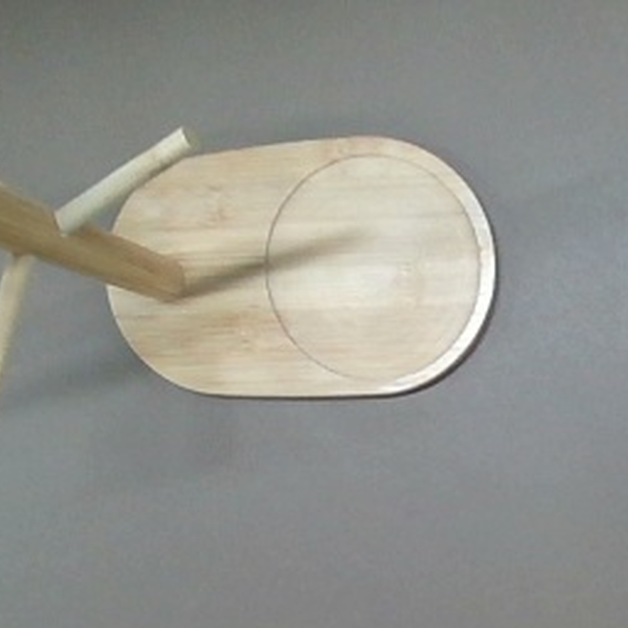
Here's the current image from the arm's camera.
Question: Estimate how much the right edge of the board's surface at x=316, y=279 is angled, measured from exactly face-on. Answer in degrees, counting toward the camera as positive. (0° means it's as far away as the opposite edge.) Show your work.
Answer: Normal (right, down, forward): x=-0.31, y=-0.11, z=-0.94
Result: 18

